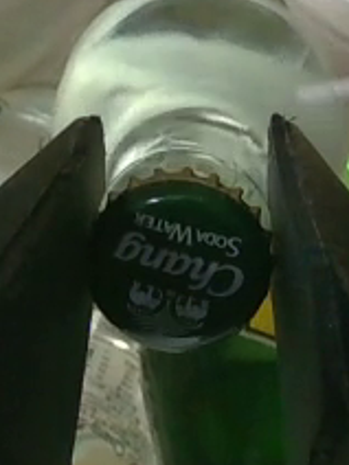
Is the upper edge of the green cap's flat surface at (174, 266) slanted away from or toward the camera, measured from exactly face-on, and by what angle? 21° toward the camera
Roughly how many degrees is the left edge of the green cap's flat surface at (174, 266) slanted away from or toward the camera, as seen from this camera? 2° away from the camera
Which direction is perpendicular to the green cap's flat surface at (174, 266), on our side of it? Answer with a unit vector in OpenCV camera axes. x=-0.03, y=0.33, z=-0.94
